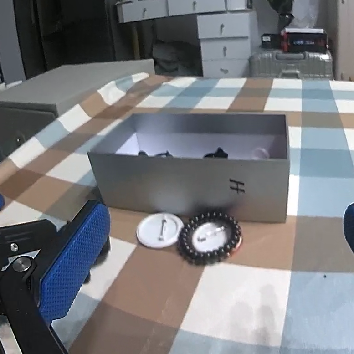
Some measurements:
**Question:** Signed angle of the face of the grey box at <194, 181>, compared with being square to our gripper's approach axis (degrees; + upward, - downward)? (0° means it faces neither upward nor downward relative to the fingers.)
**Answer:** -9

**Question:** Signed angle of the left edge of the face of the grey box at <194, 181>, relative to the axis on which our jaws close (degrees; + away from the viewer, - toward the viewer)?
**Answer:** 9

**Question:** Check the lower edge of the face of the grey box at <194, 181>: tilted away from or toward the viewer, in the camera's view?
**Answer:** Away.

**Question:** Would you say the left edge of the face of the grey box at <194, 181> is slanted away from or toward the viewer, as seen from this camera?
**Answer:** Away.

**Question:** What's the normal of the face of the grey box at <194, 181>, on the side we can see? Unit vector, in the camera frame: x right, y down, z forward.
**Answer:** [-0.32, 0.56, -0.77]

